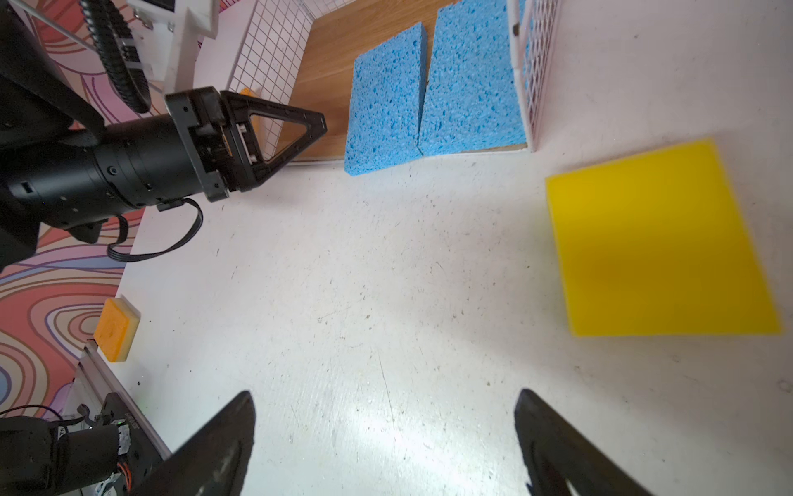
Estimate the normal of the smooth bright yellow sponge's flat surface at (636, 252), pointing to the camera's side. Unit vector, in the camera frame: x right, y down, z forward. (-0.48, -0.26, -0.84)
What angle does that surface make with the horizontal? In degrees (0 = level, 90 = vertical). 2 deg.
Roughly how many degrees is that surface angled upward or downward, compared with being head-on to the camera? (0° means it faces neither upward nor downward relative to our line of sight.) Upward by 14 deg.
